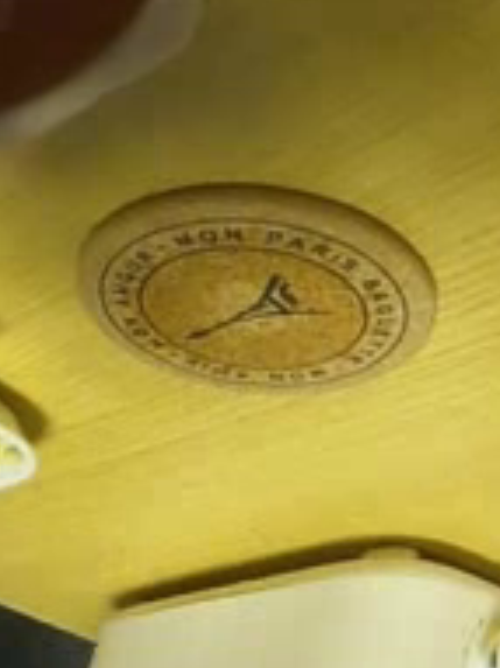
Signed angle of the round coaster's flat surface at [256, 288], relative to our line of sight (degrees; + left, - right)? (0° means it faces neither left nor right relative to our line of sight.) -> 10
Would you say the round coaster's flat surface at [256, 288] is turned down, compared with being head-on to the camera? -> Yes
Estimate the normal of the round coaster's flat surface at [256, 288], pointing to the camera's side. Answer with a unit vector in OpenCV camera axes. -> (-0.12, 0.79, -0.61)
